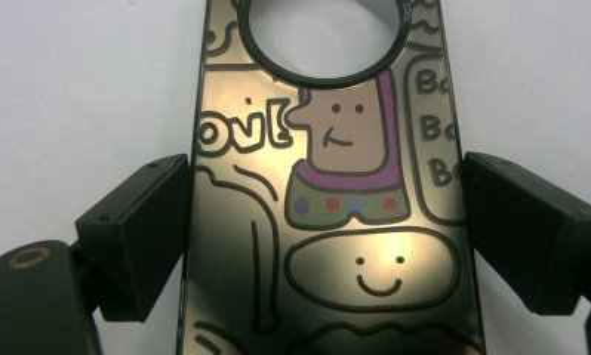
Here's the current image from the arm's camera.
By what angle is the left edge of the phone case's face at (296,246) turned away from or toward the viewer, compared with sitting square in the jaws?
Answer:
0 degrees.
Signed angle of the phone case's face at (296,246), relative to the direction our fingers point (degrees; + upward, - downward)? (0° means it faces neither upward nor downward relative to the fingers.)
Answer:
32
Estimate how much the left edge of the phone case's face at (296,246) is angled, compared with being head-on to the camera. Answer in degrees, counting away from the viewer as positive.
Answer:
0
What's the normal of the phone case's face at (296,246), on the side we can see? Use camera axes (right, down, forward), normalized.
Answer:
(0.00, -0.26, -0.96)
